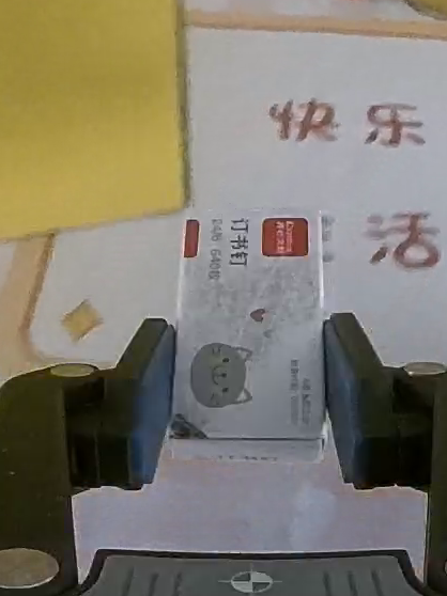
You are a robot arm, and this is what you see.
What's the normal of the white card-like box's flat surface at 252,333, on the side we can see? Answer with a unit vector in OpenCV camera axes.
(-0.09, -0.50, -0.86)
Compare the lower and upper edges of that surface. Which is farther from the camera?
the upper edge
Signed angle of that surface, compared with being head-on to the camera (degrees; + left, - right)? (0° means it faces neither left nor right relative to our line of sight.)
4
